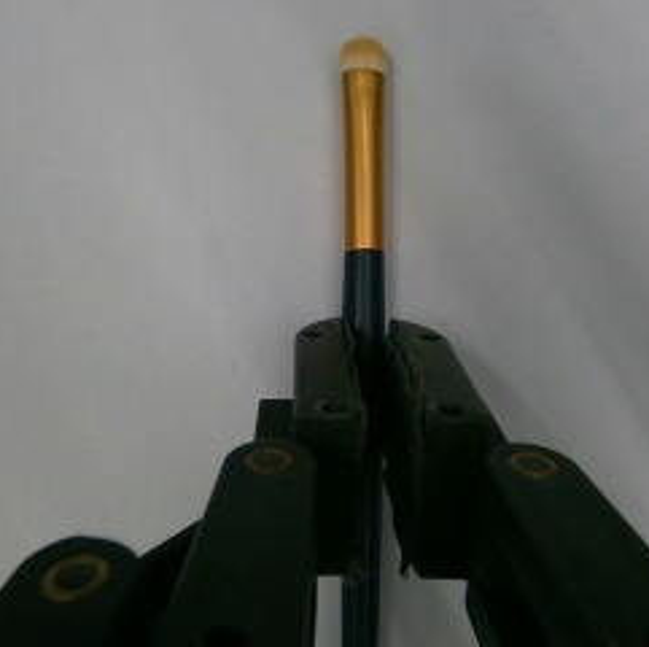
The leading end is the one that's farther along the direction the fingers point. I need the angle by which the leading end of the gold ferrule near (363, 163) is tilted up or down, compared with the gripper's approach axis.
67 deg up
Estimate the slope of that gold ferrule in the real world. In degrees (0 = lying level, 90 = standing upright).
1 deg
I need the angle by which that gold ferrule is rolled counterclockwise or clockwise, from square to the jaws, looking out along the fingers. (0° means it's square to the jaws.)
0 deg
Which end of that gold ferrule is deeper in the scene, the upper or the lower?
upper
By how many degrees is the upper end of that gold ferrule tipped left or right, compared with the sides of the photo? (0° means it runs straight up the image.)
0 deg
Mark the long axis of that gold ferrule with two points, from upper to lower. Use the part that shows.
(362, 70) and (363, 249)
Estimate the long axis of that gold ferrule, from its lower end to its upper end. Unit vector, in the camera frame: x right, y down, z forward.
[0.00, -1.00, 0.09]
